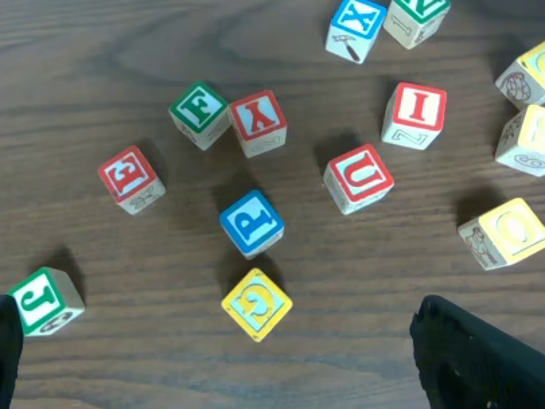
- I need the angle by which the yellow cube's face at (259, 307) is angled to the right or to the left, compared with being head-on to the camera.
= left by 4 degrees
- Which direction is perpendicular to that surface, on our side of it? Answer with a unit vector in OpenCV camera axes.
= (-0.05, -0.27, -0.96)
